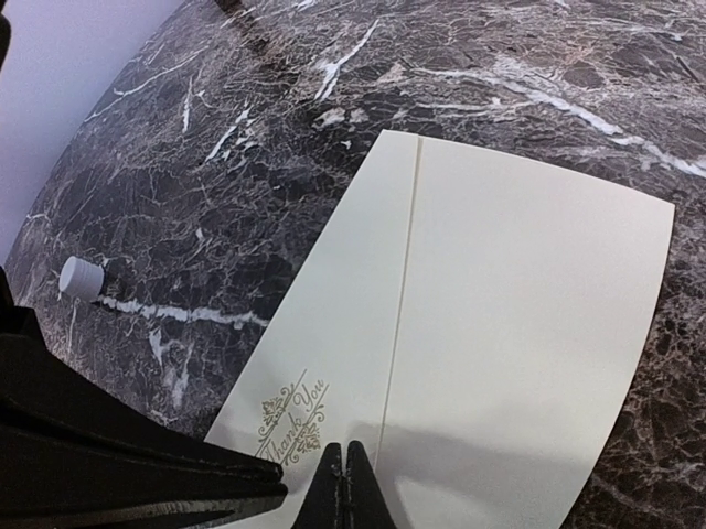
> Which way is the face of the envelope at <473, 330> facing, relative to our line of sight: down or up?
up
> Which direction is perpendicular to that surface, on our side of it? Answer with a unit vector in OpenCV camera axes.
(-0.41, -0.41, -0.82)
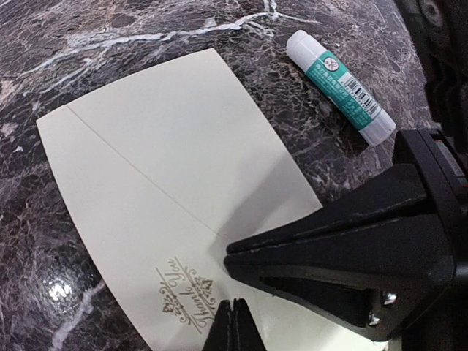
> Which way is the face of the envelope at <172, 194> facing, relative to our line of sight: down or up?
up
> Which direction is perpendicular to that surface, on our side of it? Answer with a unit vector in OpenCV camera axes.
(0.26, -0.29, -0.92)
